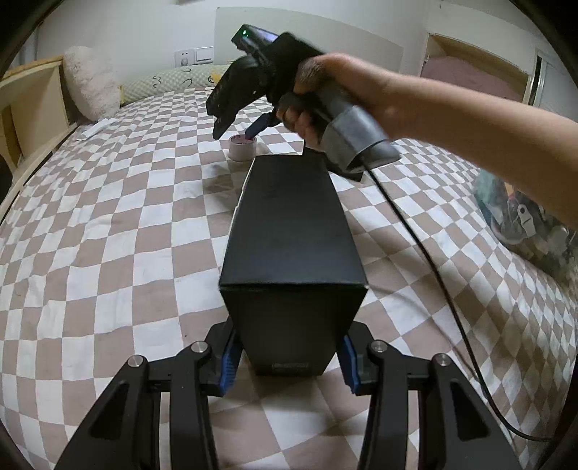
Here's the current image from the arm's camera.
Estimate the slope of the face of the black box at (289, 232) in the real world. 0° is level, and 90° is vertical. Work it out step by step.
Normal (right, down, forward): (0.01, -0.76, -0.64)
Up: (0.10, -0.68, -0.72)
Result: 8 deg
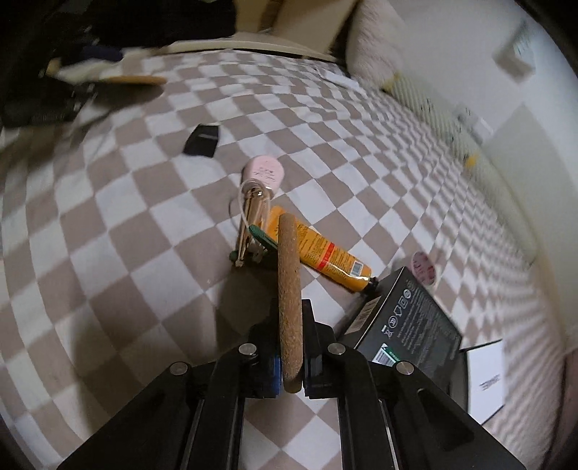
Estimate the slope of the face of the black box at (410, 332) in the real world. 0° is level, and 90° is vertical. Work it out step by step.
Normal (right, down, forward): (0.27, -0.53, -0.80)
Up: (0.38, -0.45, -0.81)
Result: 8 deg
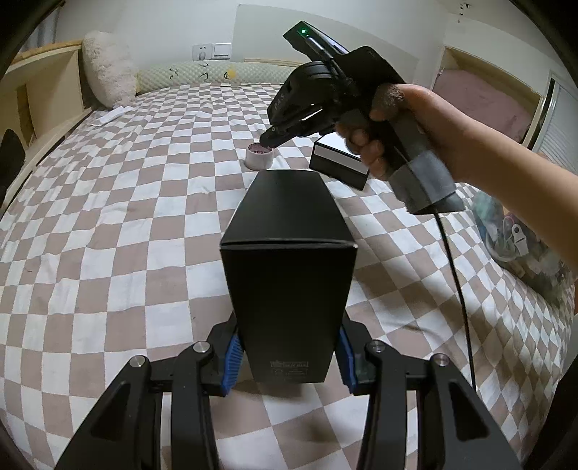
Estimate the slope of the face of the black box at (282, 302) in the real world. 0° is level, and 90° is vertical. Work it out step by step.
Normal (right, down, forward): (0.00, 0.46, -0.89)
Up: (0.16, -0.67, -0.72)
Result: 71 deg
